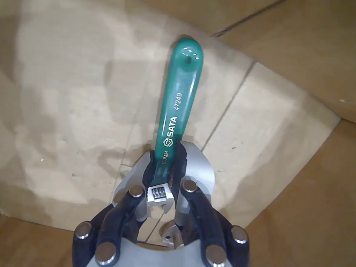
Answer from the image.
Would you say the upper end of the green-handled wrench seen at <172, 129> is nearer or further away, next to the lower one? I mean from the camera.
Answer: Nearer.
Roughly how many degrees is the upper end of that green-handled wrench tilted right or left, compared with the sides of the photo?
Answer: 12 degrees right.
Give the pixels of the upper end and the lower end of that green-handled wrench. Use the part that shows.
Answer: <191, 38> and <154, 206>
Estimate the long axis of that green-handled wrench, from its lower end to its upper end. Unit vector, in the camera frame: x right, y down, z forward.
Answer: [0.22, -0.93, -0.29]
